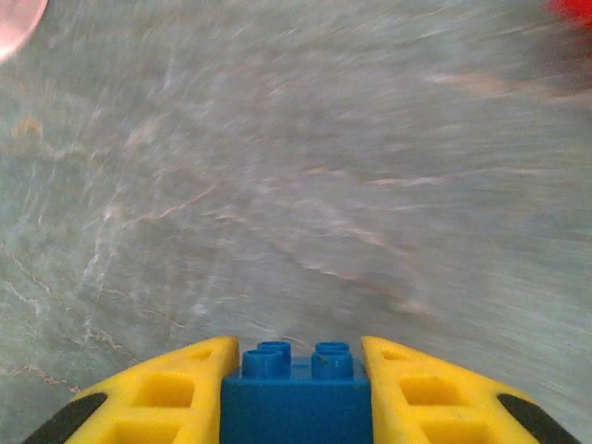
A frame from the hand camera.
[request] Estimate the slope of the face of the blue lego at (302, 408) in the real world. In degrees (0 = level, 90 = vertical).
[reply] 12°
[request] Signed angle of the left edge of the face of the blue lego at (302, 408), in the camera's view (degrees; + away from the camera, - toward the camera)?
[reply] -2
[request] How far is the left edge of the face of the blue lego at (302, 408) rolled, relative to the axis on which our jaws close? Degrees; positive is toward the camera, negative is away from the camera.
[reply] 1
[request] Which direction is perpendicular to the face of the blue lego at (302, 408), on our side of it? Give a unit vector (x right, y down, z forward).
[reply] (0.01, -0.20, -0.98)
